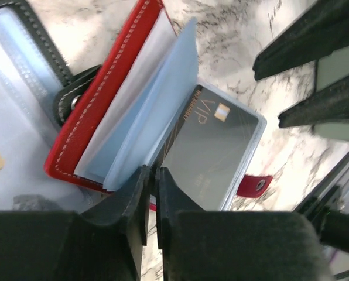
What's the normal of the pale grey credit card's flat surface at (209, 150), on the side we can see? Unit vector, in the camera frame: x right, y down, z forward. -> x=0.20, y=-0.16, z=-0.97
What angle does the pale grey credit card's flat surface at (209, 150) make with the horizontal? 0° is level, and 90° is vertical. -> 34 deg.
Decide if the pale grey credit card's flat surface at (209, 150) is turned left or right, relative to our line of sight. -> Right.
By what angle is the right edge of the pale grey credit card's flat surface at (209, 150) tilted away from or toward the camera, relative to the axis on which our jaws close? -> 9 deg away from the camera.
